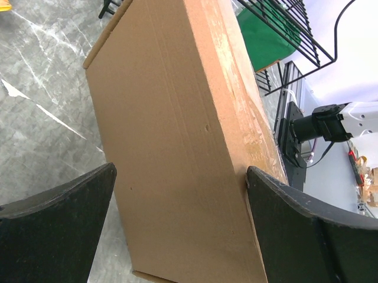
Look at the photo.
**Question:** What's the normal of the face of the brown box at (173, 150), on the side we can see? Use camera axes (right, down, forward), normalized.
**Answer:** x=-0.72, y=0.13, z=-0.68

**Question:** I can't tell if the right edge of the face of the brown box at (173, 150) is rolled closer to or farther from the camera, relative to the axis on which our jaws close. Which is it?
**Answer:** Closer to the camera

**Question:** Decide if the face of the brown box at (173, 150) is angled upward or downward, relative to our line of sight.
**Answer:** Downward

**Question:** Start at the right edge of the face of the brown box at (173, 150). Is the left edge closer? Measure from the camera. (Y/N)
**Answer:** N

